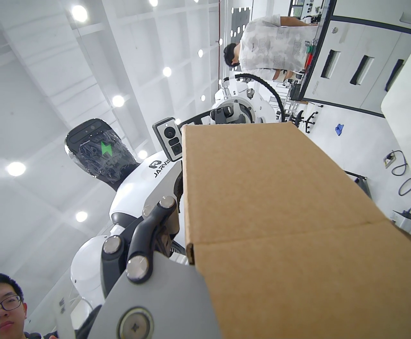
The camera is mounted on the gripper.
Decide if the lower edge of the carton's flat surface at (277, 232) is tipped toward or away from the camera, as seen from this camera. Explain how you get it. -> Normal (right, down, forward): [0.01, -0.65, -0.76]
Result: toward
